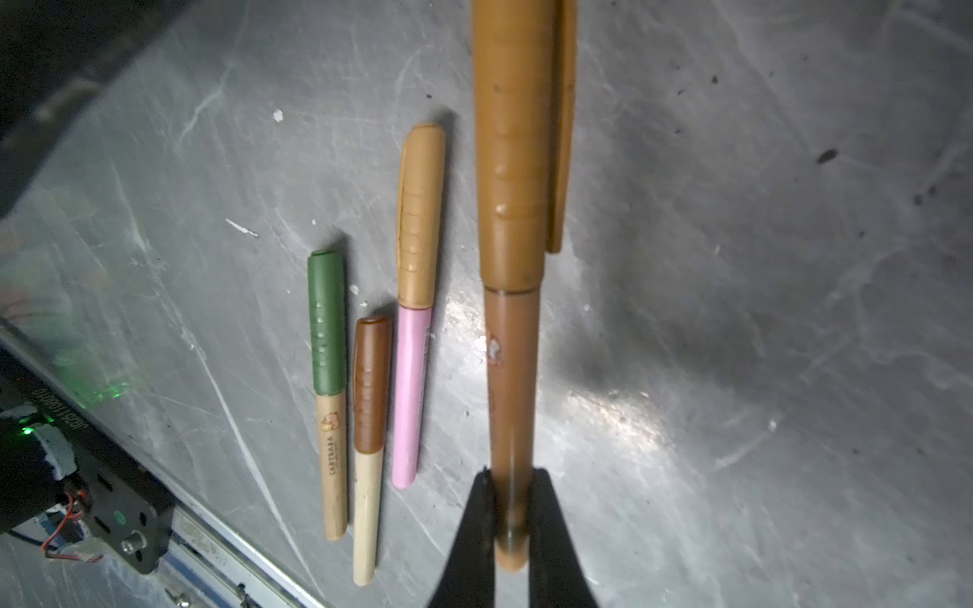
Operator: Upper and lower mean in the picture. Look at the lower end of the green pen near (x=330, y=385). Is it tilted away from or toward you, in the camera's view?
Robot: Away
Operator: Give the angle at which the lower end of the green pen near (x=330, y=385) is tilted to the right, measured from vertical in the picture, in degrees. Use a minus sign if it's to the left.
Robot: 2
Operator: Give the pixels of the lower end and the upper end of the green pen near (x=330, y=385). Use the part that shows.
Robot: (x=336, y=539) and (x=325, y=250)
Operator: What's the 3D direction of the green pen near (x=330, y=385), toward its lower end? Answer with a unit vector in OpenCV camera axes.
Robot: (-0.10, 0.94, 0.33)
